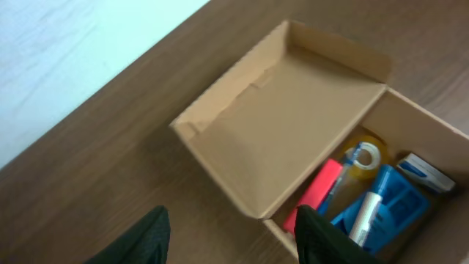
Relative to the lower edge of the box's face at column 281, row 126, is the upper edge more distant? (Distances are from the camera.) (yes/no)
yes
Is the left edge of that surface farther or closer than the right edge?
farther
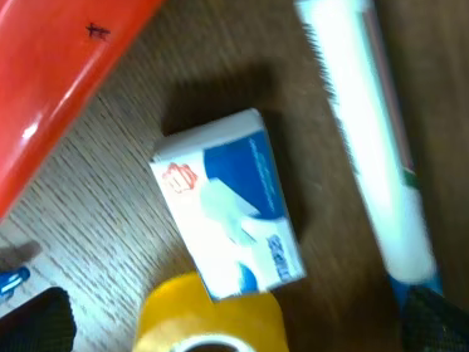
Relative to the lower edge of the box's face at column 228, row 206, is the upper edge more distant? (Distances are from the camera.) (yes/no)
no
